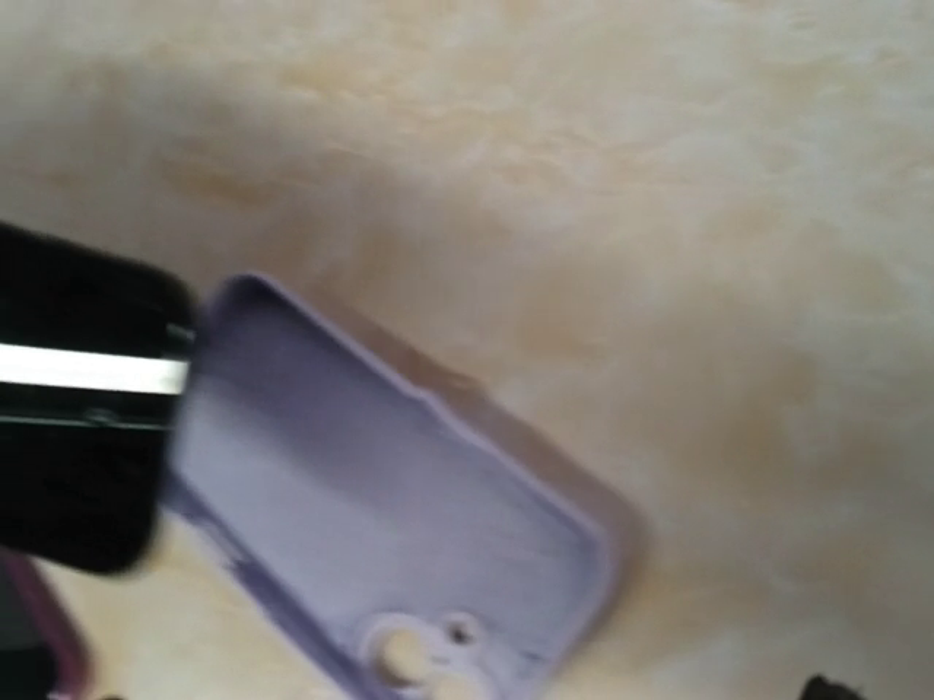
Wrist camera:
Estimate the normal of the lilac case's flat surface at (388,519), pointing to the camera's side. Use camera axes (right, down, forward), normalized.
[-0.33, -0.30, -0.90]
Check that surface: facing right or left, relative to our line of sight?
left
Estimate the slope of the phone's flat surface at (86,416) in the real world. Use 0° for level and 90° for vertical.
35°
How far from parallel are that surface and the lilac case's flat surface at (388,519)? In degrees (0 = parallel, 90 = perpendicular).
34°
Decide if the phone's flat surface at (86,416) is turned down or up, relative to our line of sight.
down
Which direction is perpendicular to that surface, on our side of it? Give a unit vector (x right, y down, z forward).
[0.06, 0.14, -0.99]
